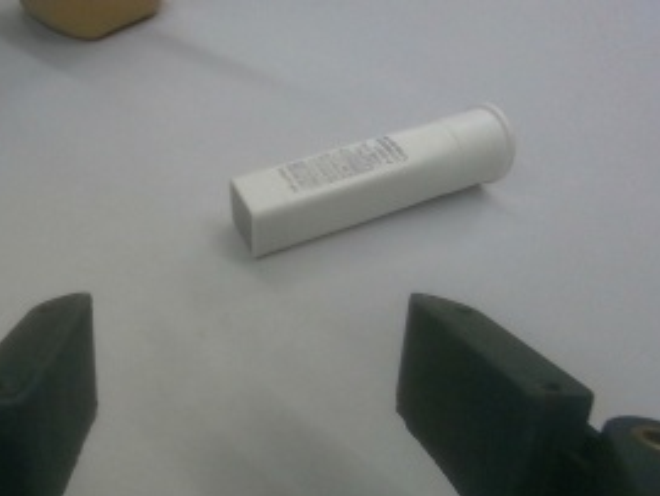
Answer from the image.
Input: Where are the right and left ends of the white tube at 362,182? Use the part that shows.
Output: 512,136 and 234,221
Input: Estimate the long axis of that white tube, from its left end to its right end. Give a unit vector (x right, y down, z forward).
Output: (0.89, -0.28, 0.36)
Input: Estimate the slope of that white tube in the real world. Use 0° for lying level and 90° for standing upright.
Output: 2°
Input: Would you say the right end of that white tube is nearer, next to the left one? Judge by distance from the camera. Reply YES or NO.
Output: NO
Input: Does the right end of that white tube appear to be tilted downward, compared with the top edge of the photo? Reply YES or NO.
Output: NO
